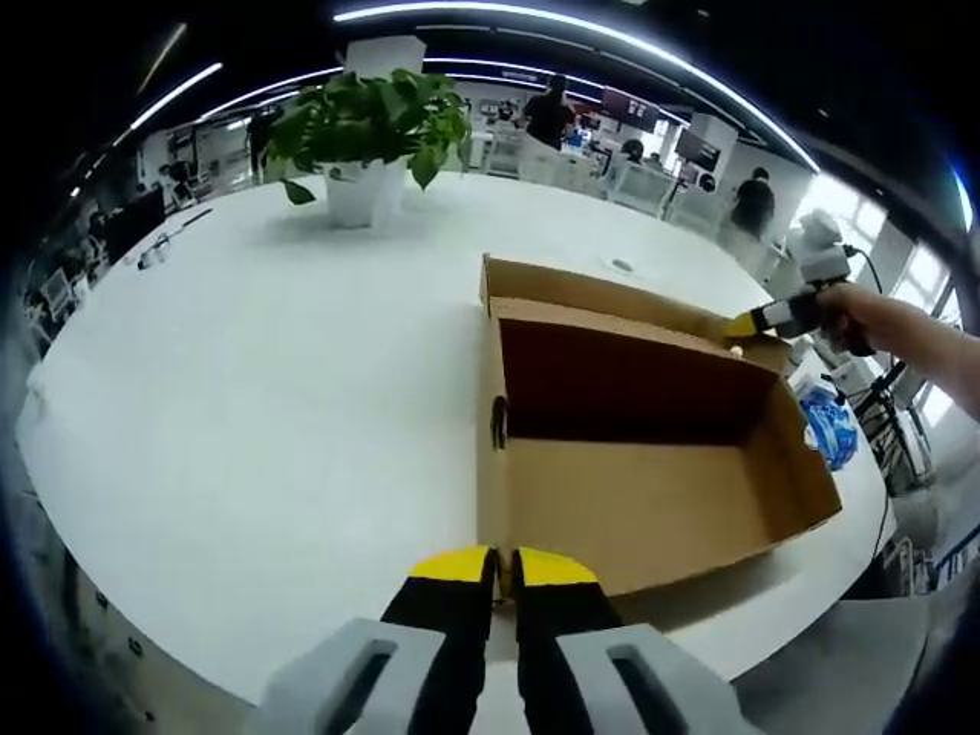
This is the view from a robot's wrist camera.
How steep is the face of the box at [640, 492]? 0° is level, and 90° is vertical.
1°
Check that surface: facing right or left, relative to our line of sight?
Right
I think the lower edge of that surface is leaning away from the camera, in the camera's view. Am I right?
No
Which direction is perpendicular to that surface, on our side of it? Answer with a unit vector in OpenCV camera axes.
x=0.15, y=-0.70, z=-0.70
